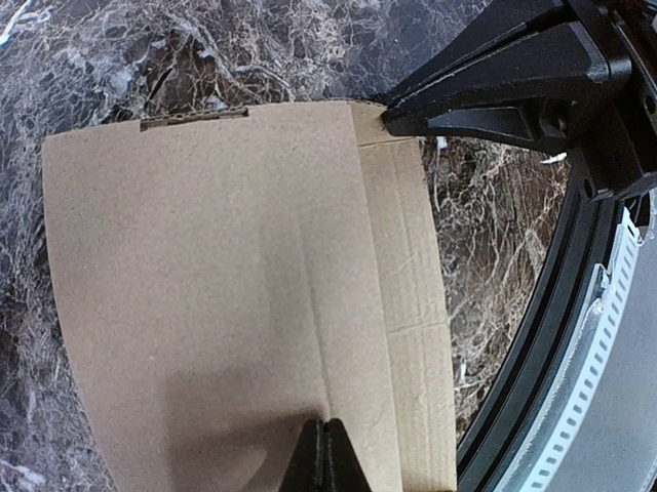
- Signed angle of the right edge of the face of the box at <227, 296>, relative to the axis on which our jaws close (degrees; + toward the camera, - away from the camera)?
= -17
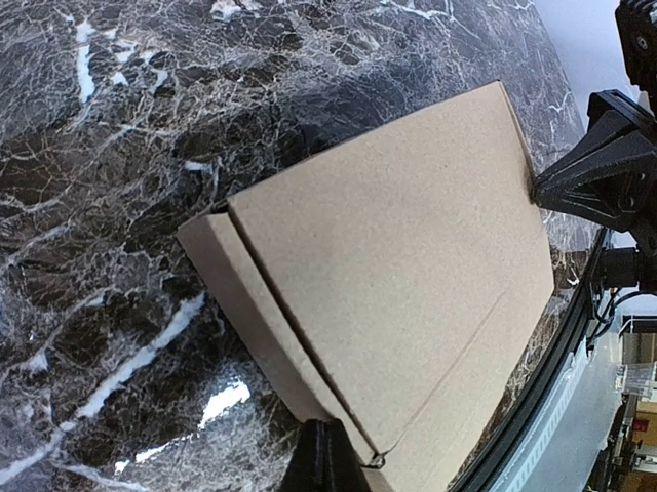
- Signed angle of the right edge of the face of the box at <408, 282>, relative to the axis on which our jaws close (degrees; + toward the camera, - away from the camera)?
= -35
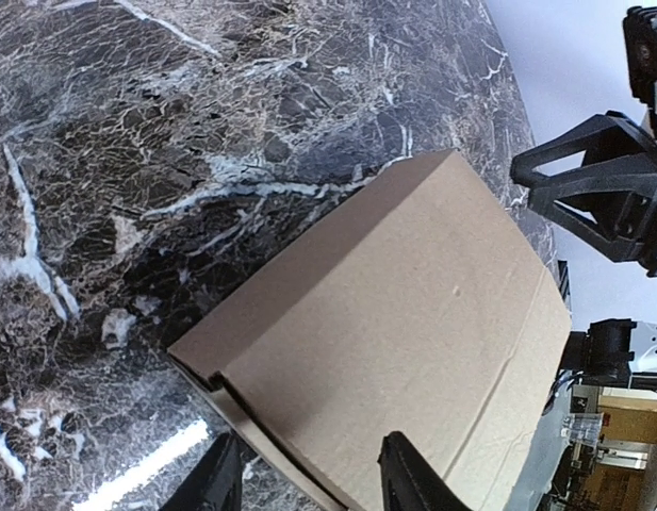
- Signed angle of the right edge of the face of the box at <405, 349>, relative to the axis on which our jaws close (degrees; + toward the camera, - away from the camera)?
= -27
